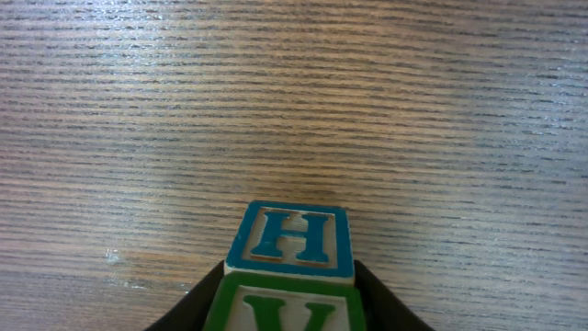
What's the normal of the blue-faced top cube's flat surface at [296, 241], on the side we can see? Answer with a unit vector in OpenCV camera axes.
(0.03, -0.91, -0.42)
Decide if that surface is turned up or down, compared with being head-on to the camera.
Up.
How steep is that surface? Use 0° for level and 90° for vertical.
89 degrees.
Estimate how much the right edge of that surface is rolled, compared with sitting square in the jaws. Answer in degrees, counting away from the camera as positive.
1
